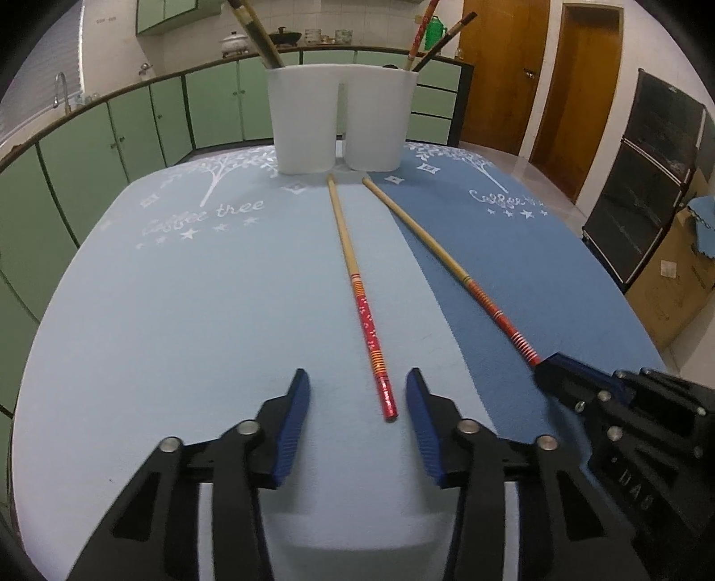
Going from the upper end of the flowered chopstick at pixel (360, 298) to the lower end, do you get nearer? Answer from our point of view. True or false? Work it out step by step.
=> Ends: lower (392, 422); upper (328, 175)
Axis, upper to lower (right, down, forward): x=0.19, y=0.74, z=-0.65
Result: True
